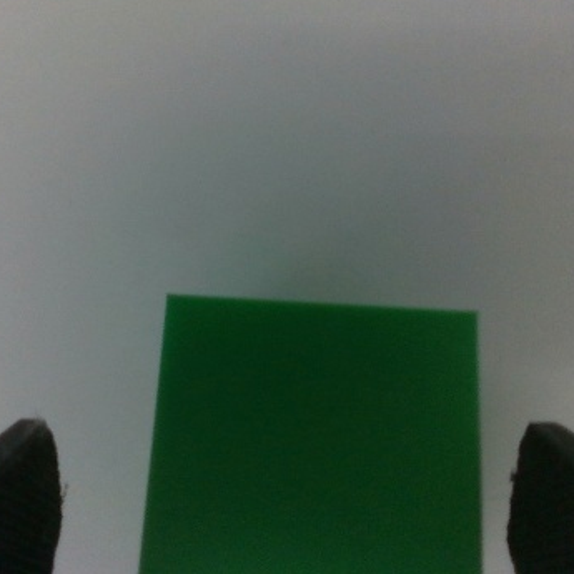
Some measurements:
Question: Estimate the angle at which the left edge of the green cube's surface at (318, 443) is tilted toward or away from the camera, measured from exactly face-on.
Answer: 5 deg toward the camera

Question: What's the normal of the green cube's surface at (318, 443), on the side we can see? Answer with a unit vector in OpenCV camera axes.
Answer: (0.04, -0.32, -0.95)

